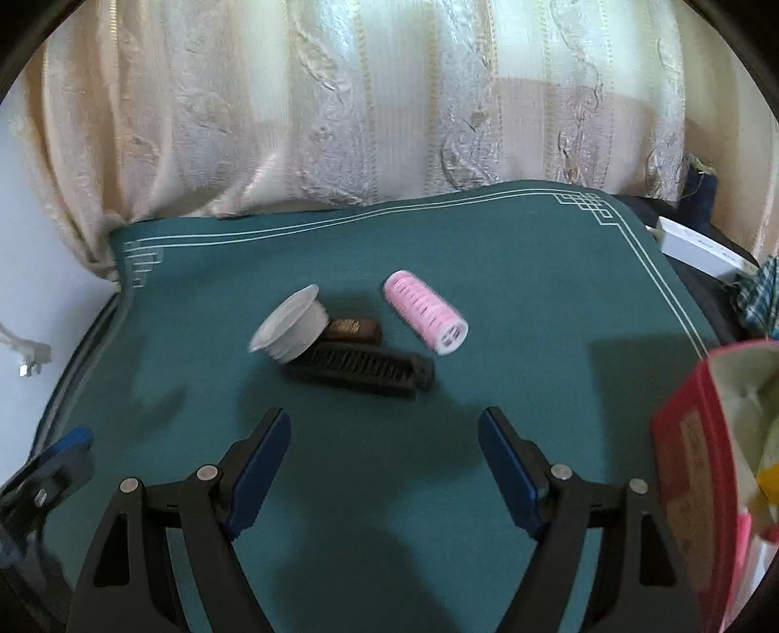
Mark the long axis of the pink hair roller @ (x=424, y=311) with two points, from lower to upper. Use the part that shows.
(x=459, y=347) and (x=390, y=276)
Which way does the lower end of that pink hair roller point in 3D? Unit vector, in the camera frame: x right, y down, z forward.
(0.49, 0.58, -0.66)
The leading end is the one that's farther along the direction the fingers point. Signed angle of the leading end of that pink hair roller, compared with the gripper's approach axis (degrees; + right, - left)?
-32
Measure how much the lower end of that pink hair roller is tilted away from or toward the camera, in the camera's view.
38° toward
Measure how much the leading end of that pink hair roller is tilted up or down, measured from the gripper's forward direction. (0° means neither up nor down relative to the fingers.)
29° up
